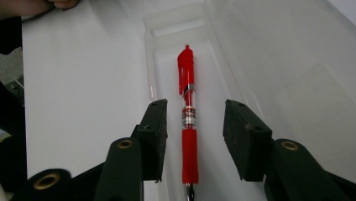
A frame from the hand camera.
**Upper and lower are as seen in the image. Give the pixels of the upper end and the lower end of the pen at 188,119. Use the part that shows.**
185,45 and 191,200

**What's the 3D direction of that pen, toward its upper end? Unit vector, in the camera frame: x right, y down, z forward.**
[-0.01, -0.86, 0.50]

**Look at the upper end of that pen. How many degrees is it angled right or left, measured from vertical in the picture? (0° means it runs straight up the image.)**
left by 2 deg

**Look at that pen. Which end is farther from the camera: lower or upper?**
the upper end

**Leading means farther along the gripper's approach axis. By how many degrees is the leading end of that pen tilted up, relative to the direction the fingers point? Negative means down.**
42

